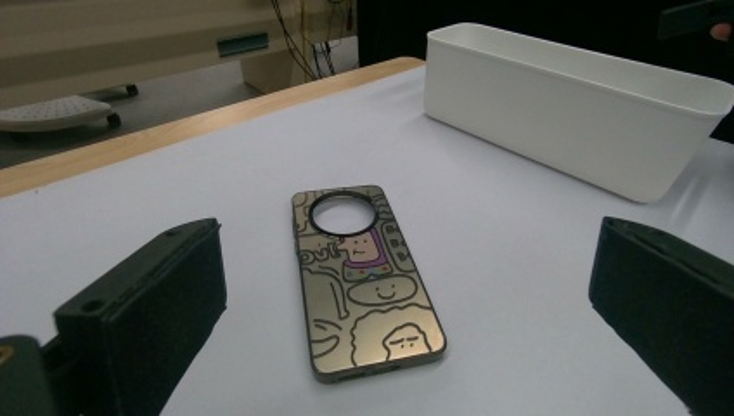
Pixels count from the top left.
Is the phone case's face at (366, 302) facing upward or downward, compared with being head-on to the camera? Up
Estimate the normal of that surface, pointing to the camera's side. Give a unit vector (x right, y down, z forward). x=0.03, y=-0.77, z=-0.63
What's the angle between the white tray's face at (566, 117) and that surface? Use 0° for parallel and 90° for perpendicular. 87 degrees
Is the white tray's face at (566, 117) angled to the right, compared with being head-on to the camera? Nope
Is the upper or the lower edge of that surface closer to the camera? Upper
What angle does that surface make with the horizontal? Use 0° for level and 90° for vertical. 86 degrees
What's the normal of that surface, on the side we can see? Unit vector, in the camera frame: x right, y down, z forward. x=-0.69, y=0.49, z=-0.54
